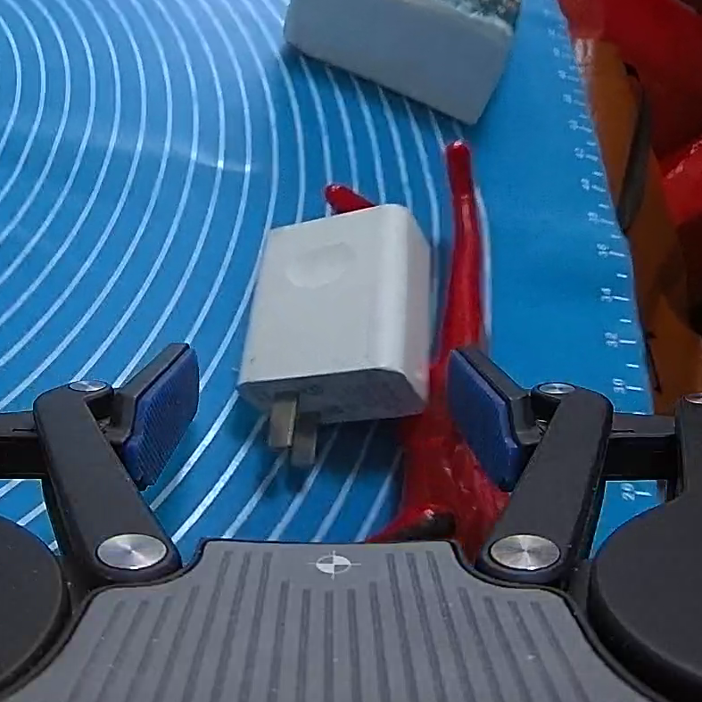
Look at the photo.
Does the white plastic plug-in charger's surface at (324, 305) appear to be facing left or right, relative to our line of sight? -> left
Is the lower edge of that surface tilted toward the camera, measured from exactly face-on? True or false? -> true
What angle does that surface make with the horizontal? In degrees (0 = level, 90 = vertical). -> 36 deg
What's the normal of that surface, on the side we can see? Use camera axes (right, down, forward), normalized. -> x=-0.34, y=-0.47, z=-0.81
